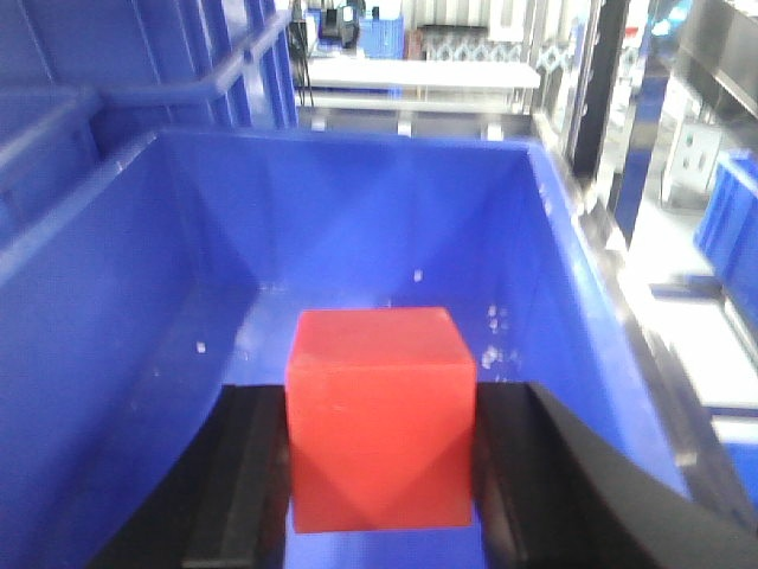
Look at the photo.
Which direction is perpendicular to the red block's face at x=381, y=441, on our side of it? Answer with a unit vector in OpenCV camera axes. [0.04, 0.37, -0.93]
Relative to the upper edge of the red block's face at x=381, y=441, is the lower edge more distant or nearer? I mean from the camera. More distant
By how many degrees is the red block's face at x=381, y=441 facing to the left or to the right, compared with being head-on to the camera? 3 deg right
